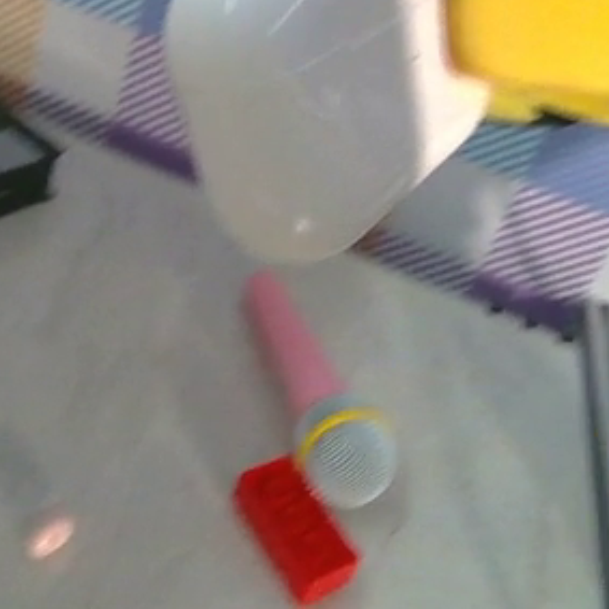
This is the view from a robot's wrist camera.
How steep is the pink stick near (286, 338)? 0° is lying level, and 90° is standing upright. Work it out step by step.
Ends: lower (320, 404); upper (253, 274)
Axis, upper to lower (right, down, forward): x=0.33, y=0.57, z=-0.75
Up: x=0.31, y=-0.74, z=-0.60
Result: 8 degrees
